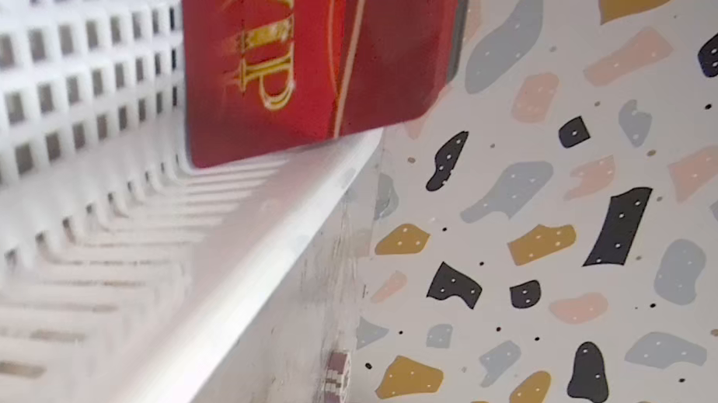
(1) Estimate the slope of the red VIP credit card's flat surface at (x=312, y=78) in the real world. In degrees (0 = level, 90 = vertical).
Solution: 77 degrees.
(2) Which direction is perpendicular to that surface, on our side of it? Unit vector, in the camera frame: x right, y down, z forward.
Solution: (0.05, 0.20, -0.98)
